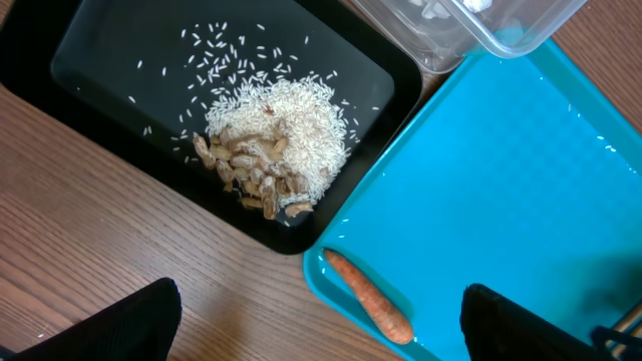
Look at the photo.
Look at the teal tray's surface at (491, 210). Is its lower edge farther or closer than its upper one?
farther

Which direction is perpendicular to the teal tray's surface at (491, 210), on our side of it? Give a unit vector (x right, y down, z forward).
(0.06, 0.22, -0.97)

